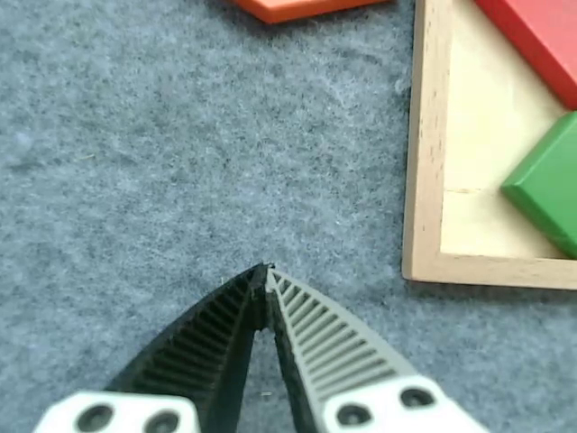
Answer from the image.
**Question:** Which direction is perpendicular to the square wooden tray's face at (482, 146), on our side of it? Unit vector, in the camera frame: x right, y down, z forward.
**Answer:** [0.09, -0.05, -0.99]

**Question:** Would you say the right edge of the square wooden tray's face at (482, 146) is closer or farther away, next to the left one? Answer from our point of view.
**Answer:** Farther away

